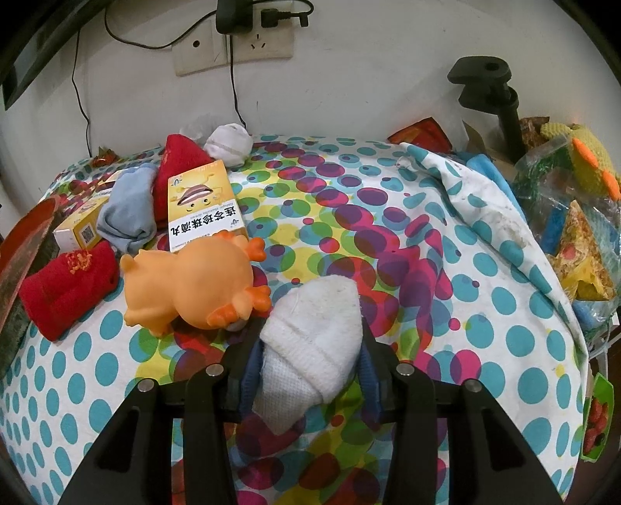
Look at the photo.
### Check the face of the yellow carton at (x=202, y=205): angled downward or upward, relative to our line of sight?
Up

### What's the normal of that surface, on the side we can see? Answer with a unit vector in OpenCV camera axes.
[0.05, -0.58, -0.82]

